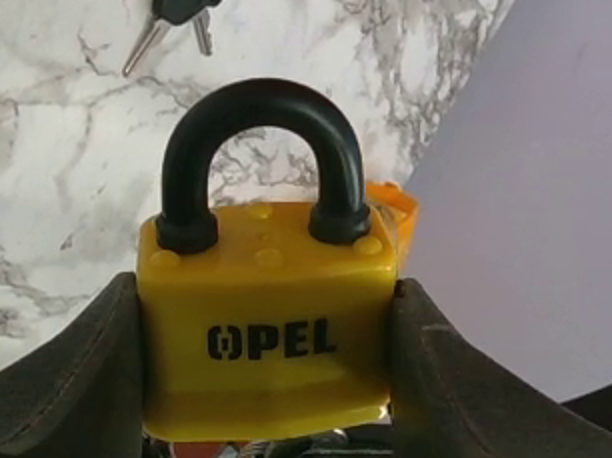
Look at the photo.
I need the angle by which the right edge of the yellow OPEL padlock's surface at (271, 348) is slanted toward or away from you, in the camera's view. 6° away from me
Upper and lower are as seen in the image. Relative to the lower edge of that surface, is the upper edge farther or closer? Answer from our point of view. closer
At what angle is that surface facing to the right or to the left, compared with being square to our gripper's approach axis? 8° to the right
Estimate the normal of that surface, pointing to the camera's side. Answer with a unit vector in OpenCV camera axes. [0.12, 0.43, -0.90]
